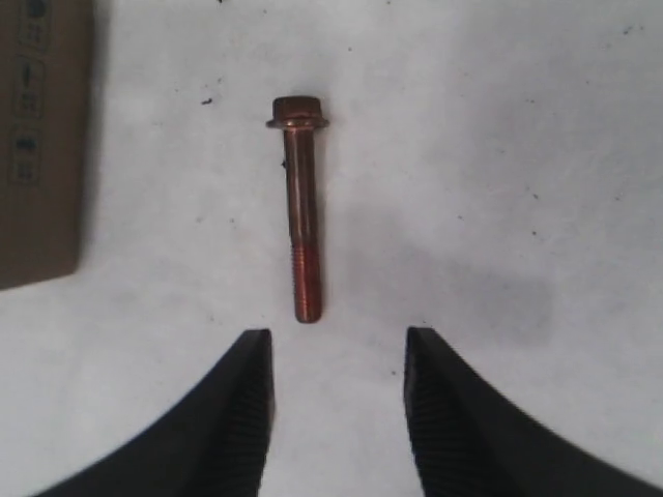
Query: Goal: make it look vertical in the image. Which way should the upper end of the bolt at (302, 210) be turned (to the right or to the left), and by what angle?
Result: turn it 3 degrees right
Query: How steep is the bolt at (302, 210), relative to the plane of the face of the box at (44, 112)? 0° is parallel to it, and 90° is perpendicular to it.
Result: 4 degrees
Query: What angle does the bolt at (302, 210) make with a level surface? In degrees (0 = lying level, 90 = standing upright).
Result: 4 degrees
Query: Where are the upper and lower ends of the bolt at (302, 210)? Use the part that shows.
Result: (296, 96) and (309, 322)
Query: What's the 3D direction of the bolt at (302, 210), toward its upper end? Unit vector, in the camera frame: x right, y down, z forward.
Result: [-0.05, -0.98, -0.17]
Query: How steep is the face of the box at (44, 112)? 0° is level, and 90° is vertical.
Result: 89 degrees
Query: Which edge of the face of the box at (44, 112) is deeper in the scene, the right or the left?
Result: right
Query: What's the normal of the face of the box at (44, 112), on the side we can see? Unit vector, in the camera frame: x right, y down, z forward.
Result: [0.97, 0.06, -0.25]
